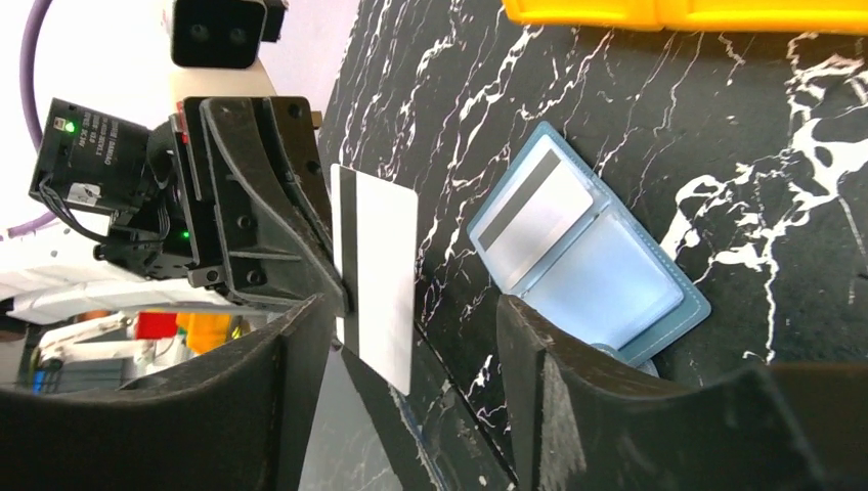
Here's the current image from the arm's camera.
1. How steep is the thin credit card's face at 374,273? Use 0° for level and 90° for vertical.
21 degrees
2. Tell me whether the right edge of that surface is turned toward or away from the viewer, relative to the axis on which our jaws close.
toward the viewer
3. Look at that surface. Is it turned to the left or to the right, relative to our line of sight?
to the left
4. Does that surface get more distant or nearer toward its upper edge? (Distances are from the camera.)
nearer
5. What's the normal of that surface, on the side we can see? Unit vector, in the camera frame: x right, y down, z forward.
x=-0.72, y=0.22, z=-0.66
